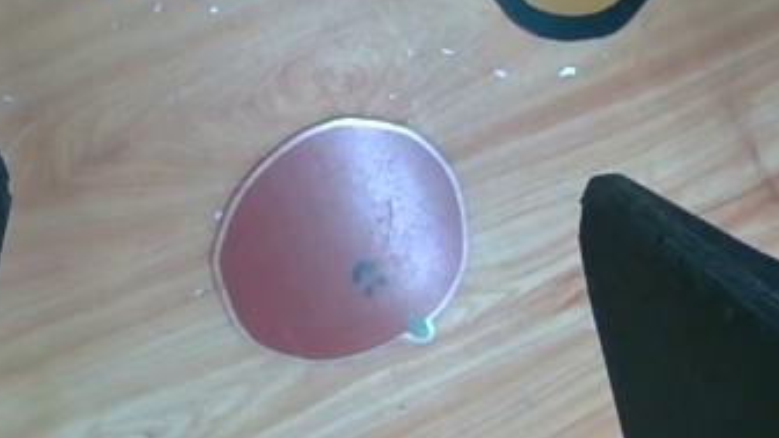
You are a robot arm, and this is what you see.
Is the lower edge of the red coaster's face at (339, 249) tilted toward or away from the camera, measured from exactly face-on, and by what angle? 12° away
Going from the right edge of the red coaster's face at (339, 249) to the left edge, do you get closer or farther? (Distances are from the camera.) closer
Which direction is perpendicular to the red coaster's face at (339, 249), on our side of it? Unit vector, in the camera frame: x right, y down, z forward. x=0.32, y=0.18, z=-0.93
